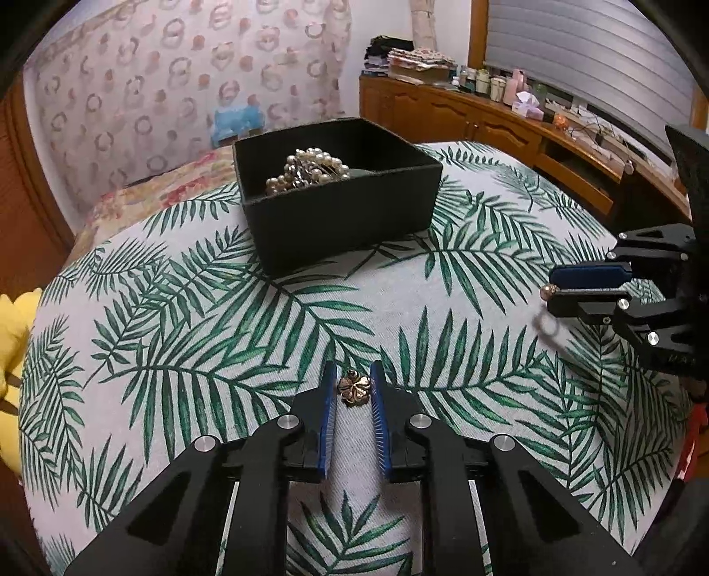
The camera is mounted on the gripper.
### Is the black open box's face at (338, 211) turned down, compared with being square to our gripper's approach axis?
yep

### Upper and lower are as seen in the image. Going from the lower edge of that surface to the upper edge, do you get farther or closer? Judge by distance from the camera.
closer

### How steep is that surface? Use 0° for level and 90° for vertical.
89 deg

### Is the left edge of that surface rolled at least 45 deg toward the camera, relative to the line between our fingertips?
nope

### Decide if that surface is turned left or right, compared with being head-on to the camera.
right

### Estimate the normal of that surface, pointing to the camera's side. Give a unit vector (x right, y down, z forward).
x=0.42, y=0.71, z=-0.57

